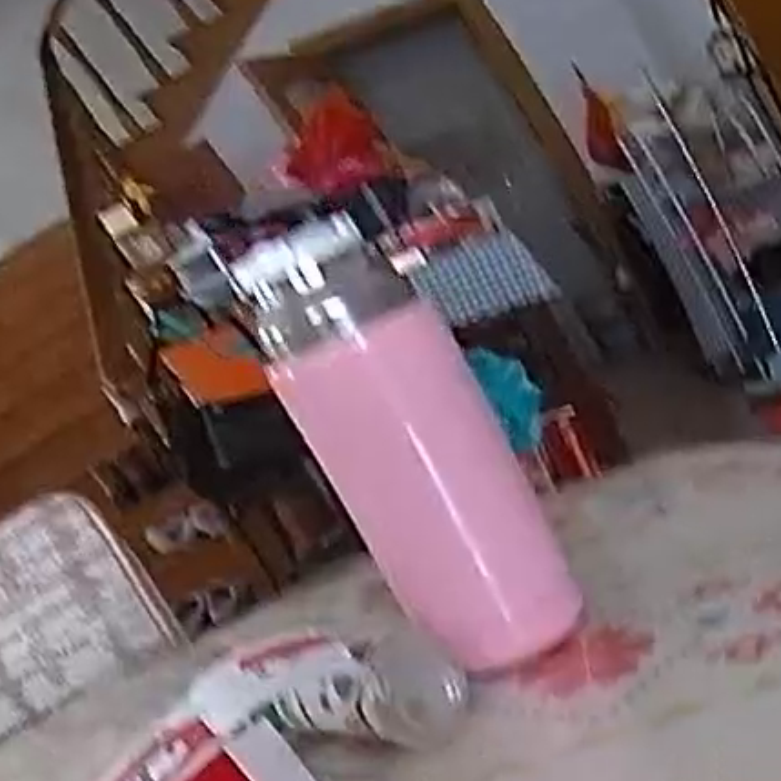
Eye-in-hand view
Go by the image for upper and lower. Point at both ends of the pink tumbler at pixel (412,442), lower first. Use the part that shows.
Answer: (522,661) and (288,234)
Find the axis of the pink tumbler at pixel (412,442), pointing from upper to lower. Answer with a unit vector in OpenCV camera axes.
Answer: (0.44, 0.89, 0.08)
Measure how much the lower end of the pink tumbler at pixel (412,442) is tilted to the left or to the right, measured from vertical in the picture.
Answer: right by 29°
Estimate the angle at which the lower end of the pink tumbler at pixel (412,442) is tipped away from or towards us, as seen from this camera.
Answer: away by 8°
